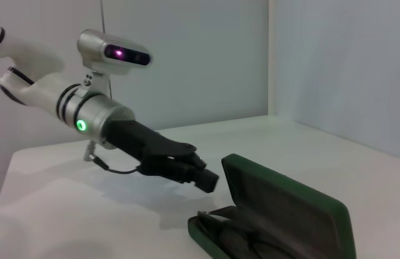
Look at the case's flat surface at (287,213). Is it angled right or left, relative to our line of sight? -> Left
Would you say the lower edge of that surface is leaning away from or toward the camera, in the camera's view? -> Away from the camera
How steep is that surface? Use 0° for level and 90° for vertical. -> 79°
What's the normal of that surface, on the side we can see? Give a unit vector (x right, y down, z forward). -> (-0.82, 0.35, -0.46)
